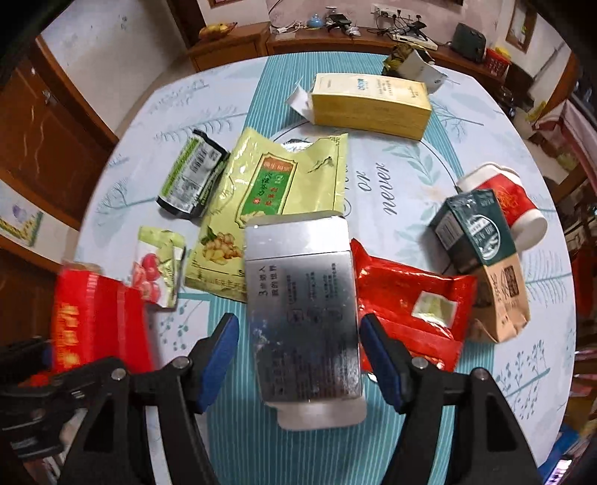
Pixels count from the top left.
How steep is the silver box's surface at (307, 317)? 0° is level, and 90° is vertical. 11 degrees
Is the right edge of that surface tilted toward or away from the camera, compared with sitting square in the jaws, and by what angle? Toward by 5 degrees
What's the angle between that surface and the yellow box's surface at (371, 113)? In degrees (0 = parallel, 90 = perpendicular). 71 degrees
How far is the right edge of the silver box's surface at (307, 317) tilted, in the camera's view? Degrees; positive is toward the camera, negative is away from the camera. 3
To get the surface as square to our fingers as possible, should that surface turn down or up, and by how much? Turn it down by 21 degrees
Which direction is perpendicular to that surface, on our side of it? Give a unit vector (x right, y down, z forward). x=-0.08, y=-0.17, z=-0.98
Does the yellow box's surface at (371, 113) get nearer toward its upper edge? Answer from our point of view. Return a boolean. True
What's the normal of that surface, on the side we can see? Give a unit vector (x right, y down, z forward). x=-0.19, y=0.86, z=-0.47
